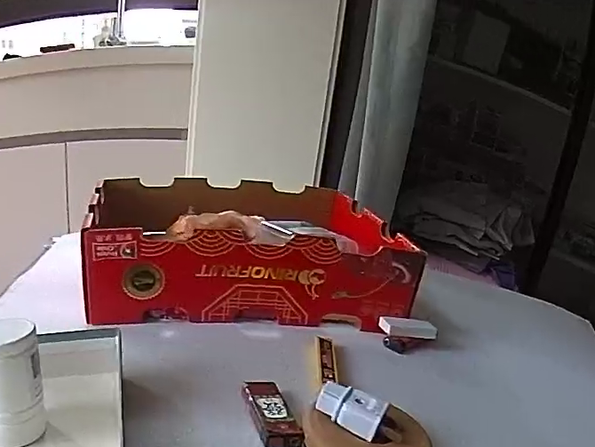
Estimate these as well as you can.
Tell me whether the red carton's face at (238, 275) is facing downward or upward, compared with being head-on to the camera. down
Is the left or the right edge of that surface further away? right
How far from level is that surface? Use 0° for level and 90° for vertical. 89 deg
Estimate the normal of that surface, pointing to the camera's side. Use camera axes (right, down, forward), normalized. [0.24, 0.29, -0.93]
